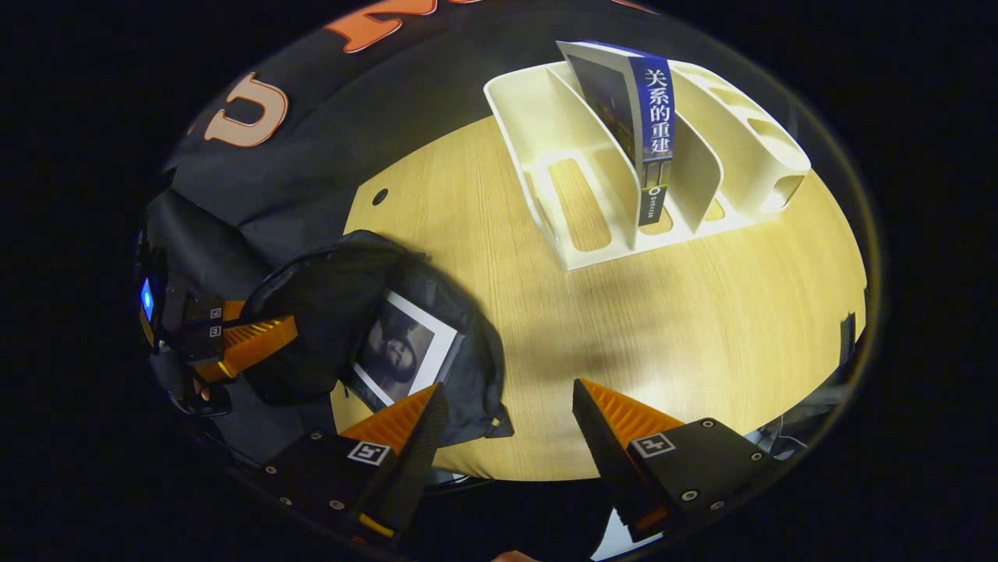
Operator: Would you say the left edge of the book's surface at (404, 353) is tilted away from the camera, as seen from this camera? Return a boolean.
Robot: True
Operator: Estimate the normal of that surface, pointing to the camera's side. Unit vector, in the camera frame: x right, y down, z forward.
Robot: (-0.43, -0.26, -0.86)
